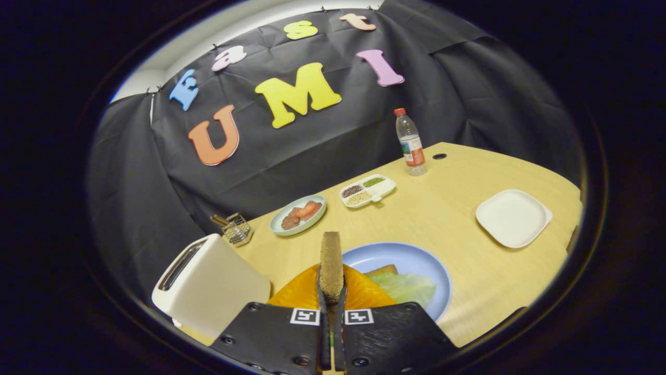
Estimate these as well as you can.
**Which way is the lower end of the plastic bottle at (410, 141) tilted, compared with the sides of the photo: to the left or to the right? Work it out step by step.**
Ends: lower (418, 175); upper (398, 108)
Result: right

